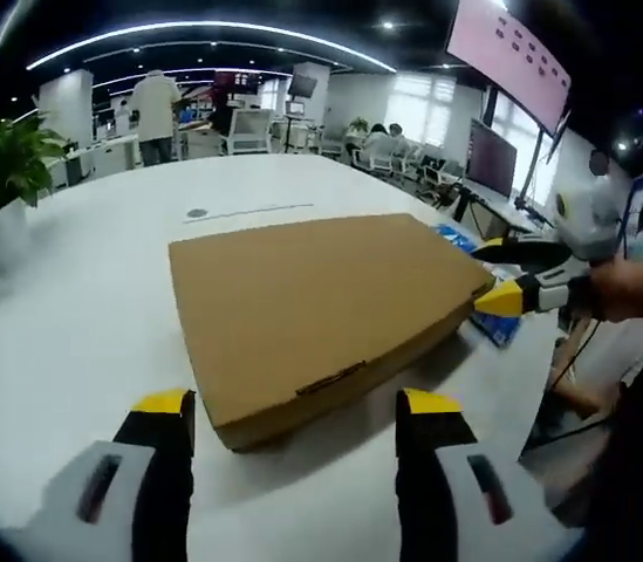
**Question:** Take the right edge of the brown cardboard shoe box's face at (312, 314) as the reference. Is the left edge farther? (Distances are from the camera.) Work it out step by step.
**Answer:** Normal (right, down, forward): [0.21, -0.75, -0.63]
Result: No.

